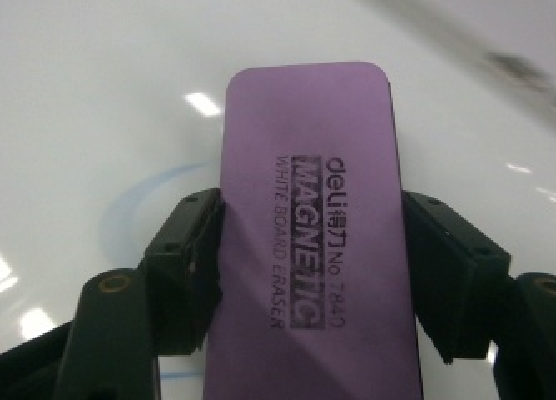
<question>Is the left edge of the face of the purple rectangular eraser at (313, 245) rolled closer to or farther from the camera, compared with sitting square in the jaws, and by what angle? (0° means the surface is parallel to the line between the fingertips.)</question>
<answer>7° farther</answer>
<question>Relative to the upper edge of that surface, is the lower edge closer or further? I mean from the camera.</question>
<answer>closer</answer>
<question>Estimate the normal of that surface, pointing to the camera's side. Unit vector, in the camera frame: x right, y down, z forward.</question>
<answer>x=-0.10, y=-0.31, z=-0.95</answer>
